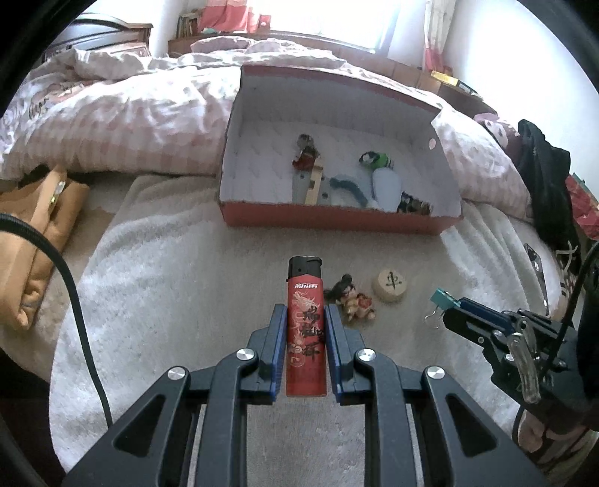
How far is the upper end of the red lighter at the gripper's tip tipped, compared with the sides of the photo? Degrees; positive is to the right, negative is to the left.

-1

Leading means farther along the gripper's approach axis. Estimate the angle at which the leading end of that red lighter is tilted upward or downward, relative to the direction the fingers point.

40 degrees upward

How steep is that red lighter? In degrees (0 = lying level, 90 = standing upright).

6 degrees

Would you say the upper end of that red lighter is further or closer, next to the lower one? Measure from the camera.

Further

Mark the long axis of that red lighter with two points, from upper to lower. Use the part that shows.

(305, 256) and (306, 396)

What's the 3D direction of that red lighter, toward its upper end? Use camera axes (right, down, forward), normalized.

[0.01, -0.81, 0.59]

